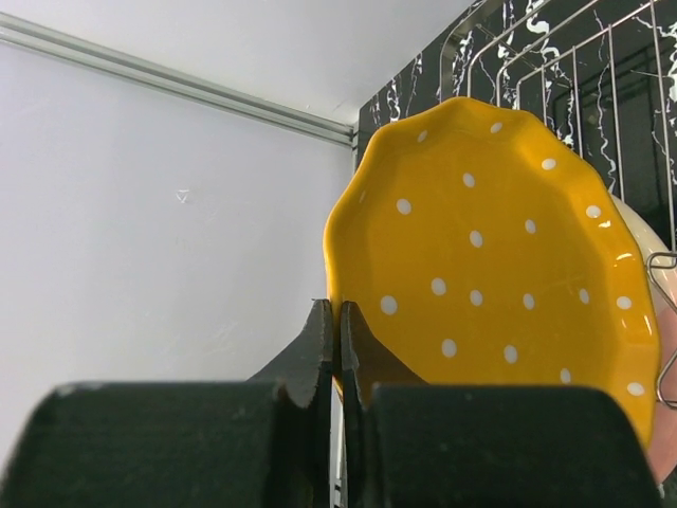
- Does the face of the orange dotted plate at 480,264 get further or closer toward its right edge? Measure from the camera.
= further
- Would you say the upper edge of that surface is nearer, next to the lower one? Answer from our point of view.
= no
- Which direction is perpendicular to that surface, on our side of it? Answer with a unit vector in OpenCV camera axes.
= x=0.46, y=-0.20, z=-0.87
